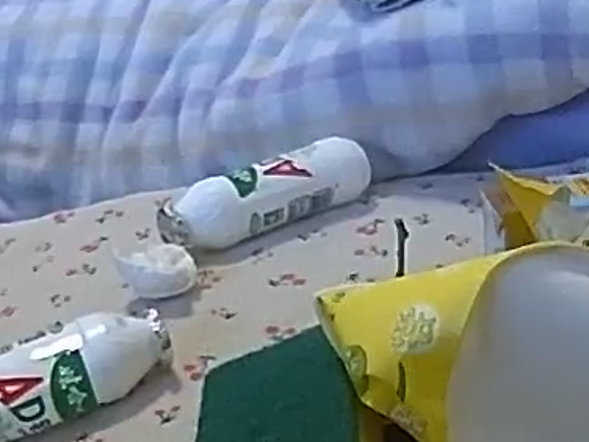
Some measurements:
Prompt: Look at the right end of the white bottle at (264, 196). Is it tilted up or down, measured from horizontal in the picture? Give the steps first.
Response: Ends: right (368, 160); left (161, 235)
Result: up

